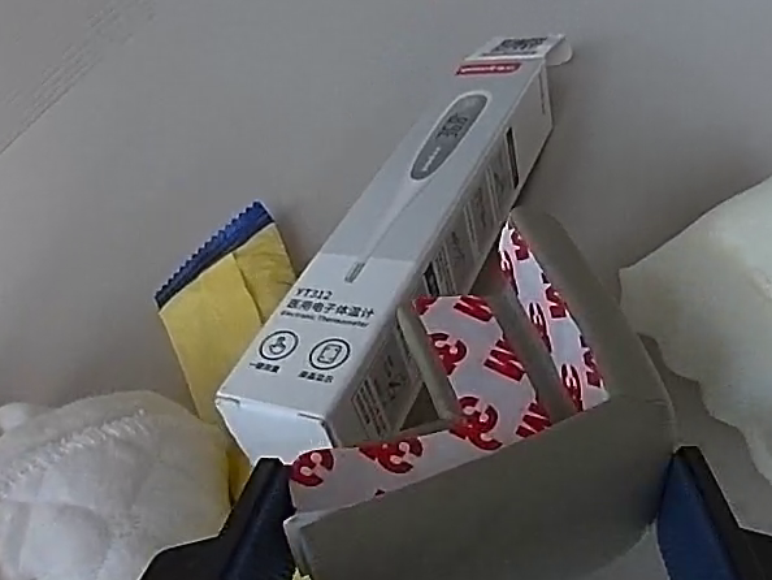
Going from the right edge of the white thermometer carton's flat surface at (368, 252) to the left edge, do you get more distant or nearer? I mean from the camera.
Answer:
More distant
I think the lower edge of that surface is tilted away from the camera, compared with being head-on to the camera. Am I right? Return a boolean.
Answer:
False
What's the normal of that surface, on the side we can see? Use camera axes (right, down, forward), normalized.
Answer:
x=-0.25, y=-0.74, z=-0.62
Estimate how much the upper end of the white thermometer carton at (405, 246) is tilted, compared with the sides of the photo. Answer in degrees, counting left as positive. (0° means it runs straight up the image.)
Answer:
-32
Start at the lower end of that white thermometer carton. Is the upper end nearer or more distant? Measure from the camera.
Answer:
More distant
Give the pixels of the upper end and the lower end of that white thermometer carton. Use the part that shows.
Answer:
(548, 26) and (267, 469)
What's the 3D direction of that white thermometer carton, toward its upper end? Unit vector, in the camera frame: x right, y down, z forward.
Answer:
x=0.41, y=-0.66, z=0.63
